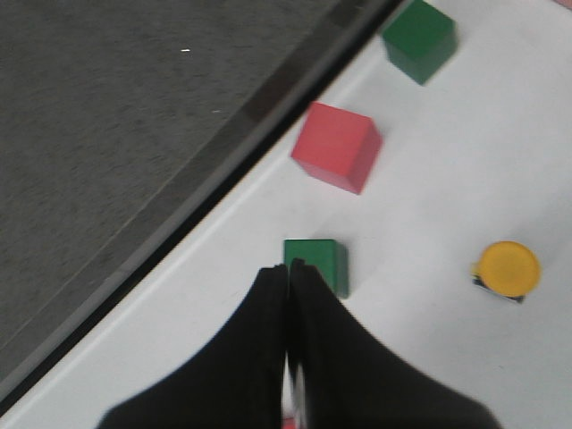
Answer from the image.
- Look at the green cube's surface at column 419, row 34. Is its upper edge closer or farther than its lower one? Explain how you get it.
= Normal (right, down, forward): [-0.38, -0.16, -0.91]
Result: Farther
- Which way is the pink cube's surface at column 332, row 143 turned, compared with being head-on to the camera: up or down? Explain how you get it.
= Normal (right, down, forward): [-0.38, -0.20, -0.91]
Result: Up
